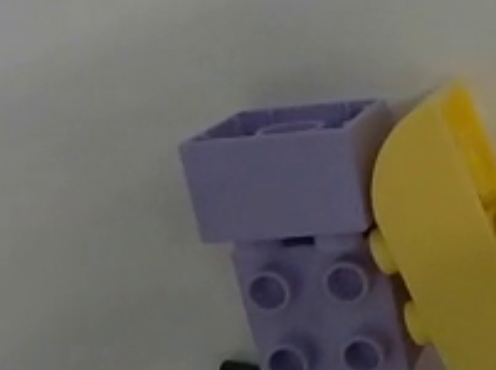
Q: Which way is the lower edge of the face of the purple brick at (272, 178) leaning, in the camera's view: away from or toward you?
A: away
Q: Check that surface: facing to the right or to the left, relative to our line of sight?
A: left
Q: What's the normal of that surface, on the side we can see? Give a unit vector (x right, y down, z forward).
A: x=-0.34, y=0.26, z=-0.91
